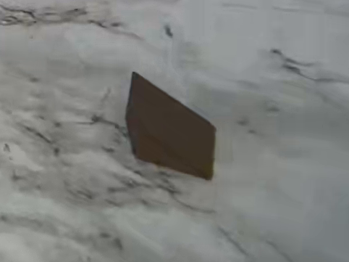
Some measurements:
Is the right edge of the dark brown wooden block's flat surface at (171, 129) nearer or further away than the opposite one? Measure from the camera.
Further away
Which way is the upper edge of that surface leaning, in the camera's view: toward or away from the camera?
Away from the camera
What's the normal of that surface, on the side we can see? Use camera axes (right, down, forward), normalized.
x=0.69, y=-0.30, z=-0.66
